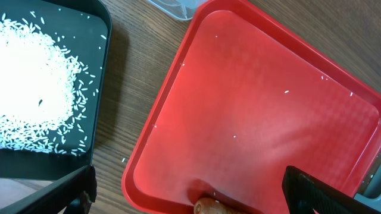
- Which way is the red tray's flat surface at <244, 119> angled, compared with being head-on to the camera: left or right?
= Right
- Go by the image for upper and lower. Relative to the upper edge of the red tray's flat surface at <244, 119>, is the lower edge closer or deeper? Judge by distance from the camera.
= Deeper
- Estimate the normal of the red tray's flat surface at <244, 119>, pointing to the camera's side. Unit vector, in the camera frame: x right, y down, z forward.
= x=0.24, y=0.21, z=-0.95
